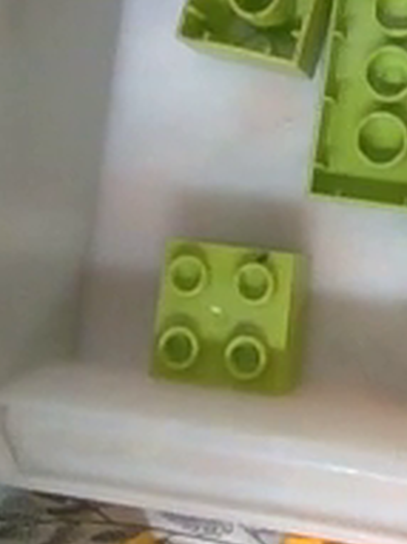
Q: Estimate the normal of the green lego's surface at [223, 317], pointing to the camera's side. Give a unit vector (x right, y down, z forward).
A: x=-0.29, y=-0.02, z=-0.96
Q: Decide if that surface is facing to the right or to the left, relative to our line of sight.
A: To the left.
